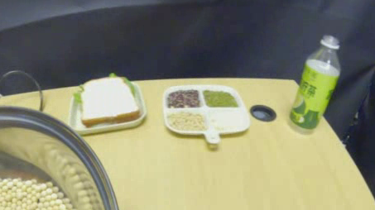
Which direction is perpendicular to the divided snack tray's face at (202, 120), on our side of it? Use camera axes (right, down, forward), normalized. (0.04, -0.80, -0.60)
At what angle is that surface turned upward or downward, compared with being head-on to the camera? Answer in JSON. {"direction": "up", "degrees": 50}
